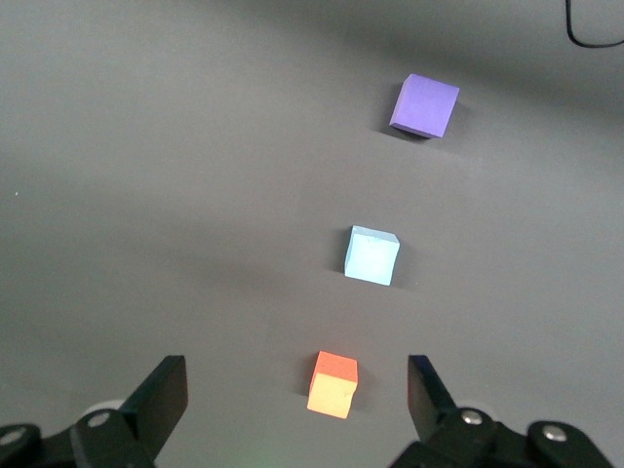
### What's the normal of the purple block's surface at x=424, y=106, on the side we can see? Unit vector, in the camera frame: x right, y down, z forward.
[-0.20, 0.18, -0.96]

